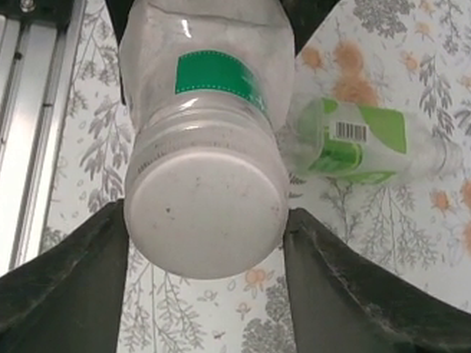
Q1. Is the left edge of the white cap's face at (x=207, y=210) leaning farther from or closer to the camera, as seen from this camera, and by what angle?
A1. Closer by 2 degrees.

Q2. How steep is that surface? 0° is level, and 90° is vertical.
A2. 49 degrees.

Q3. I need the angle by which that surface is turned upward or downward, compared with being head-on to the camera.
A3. Down by 34 degrees.

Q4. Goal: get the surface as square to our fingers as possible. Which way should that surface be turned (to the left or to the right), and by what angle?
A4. Turn it left by 3 degrees.

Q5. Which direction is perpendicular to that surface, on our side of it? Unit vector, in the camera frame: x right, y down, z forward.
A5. (0.07, 0.51, -0.86)

